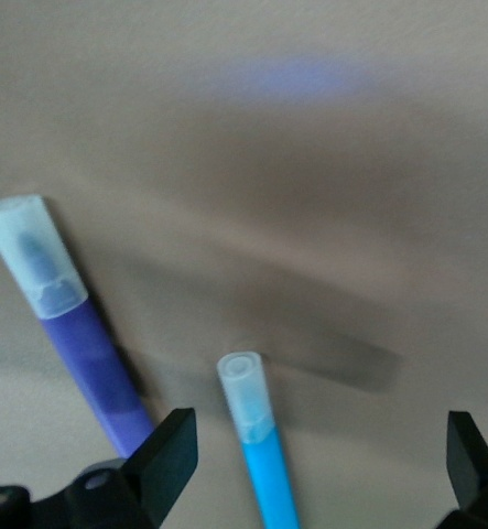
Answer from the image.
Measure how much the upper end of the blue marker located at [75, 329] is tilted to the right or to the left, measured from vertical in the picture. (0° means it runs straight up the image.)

Left by 28 degrees.

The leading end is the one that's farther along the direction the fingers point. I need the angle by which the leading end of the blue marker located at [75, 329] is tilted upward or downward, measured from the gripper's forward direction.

Down by 70 degrees.

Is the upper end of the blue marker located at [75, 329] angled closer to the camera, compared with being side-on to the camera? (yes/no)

Yes.

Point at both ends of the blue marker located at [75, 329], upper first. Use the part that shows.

[5, 199] and [139, 449]

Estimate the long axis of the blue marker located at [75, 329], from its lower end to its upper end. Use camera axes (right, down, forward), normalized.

x=-0.25, y=-0.88, z=-0.40

